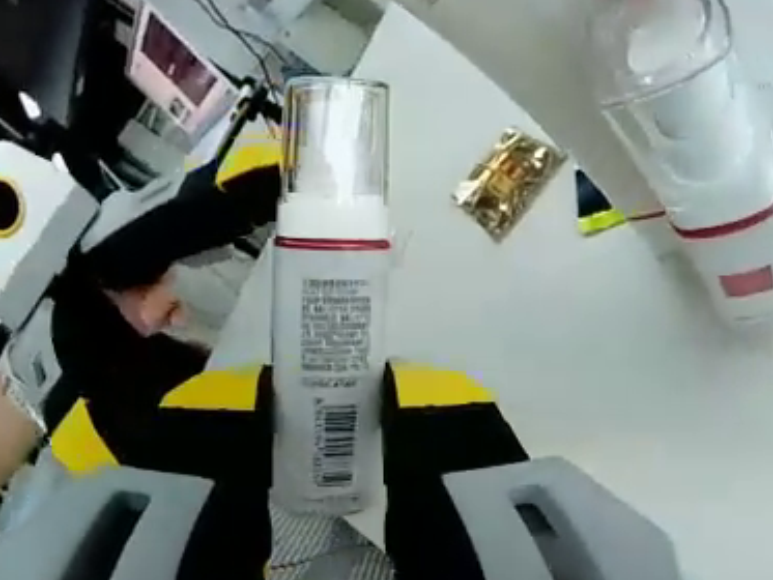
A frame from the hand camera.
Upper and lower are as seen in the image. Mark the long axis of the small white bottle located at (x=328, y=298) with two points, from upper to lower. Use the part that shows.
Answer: (x=326, y=79) and (x=331, y=514)
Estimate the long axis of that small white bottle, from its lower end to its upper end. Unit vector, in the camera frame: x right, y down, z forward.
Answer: x=0.00, y=-0.98, z=-0.18
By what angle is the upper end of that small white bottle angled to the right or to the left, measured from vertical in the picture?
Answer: Left by 1°.
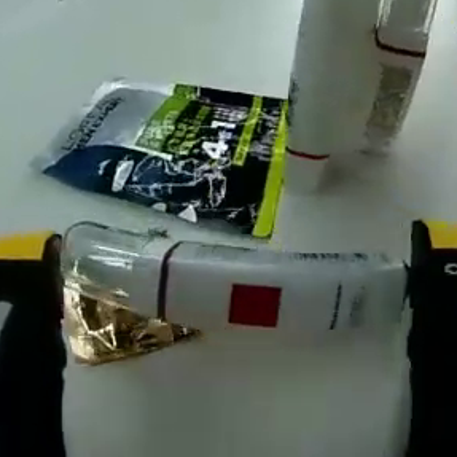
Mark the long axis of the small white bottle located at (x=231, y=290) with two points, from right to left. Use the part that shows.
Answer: (x=405, y=295) and (x=61, y=247)
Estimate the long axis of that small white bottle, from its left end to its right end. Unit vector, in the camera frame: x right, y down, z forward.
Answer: x=0.98, y=0.13, z=-0.14
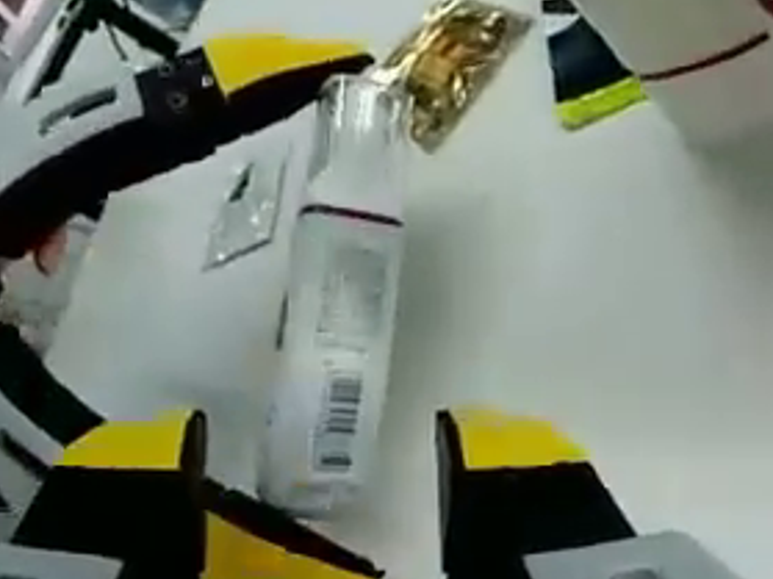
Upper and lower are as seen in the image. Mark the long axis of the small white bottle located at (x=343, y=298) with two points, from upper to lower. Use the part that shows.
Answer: (x=372, y=80) and (x=309, y=515)
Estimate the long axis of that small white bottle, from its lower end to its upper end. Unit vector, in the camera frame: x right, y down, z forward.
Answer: x=0.12, y=-0.98, z=0.14
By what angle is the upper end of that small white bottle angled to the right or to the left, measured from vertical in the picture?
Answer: Right by 8°.
